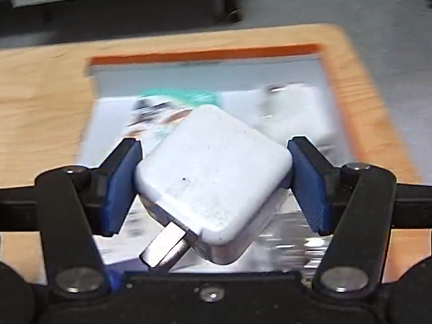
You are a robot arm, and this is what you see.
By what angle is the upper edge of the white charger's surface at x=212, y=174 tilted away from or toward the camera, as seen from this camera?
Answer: away by 34°
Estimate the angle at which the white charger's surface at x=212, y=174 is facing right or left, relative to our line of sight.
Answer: left by 1°
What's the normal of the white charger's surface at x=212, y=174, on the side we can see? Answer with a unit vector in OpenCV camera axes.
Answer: x=0.00, y=-0.58, z=-0.81
